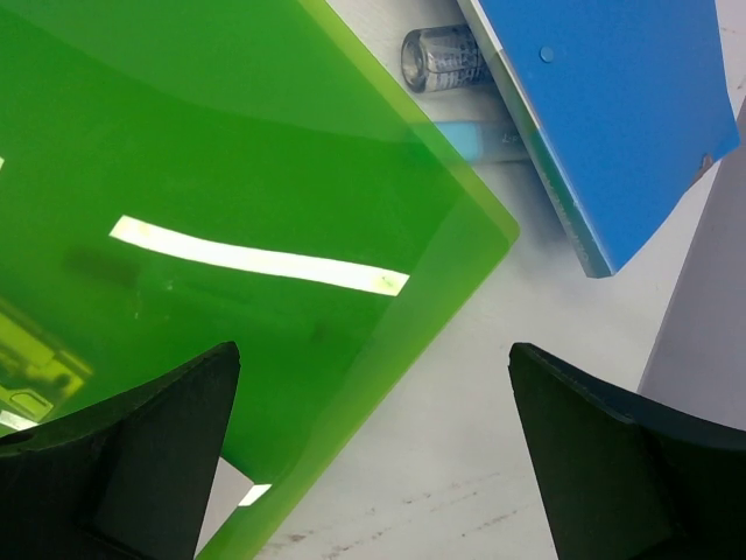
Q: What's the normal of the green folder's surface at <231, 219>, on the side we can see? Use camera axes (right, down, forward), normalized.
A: (0.36, 0.02, -0.93)
